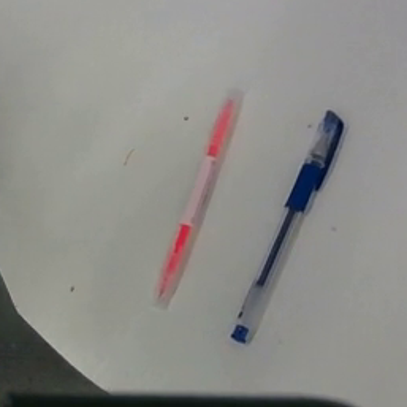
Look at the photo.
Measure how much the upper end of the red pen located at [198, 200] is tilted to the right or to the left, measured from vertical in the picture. 20 deg to the right
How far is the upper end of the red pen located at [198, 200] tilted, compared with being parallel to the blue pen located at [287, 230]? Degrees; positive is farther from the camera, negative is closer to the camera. 3
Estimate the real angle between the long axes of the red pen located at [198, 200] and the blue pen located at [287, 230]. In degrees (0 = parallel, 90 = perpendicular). 6 deg
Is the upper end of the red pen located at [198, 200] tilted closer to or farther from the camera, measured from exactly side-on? farther from the camera
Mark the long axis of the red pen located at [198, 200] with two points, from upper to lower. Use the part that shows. [236, 92] and [160, 305]
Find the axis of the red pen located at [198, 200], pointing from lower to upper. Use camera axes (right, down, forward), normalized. x=0.30, y=-0.88, z=0.37
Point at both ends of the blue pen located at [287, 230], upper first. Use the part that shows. [339, 113] and [236, 341]
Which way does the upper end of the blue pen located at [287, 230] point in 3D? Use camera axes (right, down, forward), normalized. x=0.39, y=-0.86, z=0.32
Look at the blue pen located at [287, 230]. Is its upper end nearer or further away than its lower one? further away
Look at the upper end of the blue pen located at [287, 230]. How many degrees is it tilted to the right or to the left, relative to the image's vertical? 24 deg to the right
